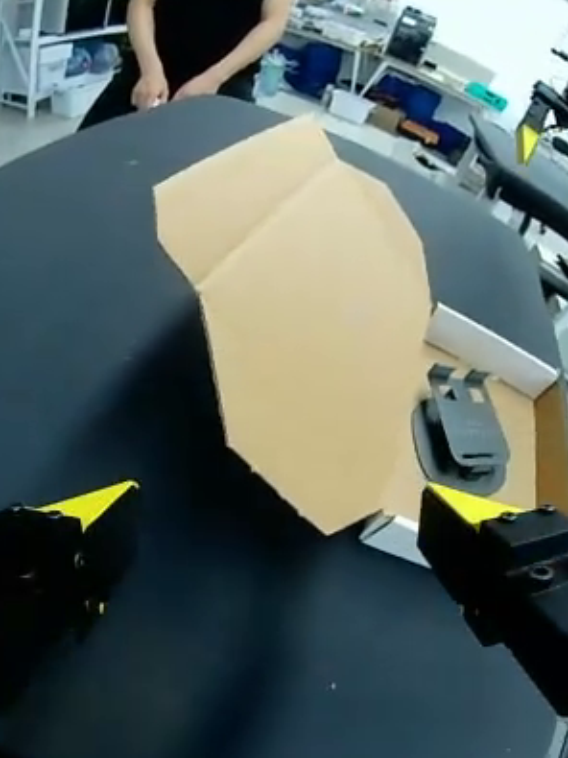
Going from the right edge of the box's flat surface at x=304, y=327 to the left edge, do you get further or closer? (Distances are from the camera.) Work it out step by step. Normal (right, down, forward): [0.71, -0.23, -0.66]
Result: closer
